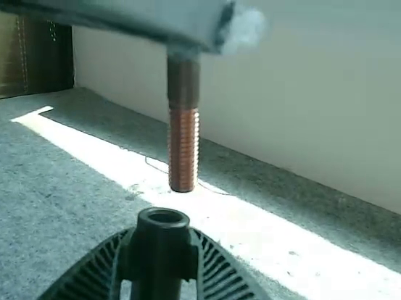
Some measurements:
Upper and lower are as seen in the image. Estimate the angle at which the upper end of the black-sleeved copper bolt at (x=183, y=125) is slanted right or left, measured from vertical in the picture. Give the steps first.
Ends: upper (x=184, y=54); lower (x=183, y=191)
Result: right by 1 deg

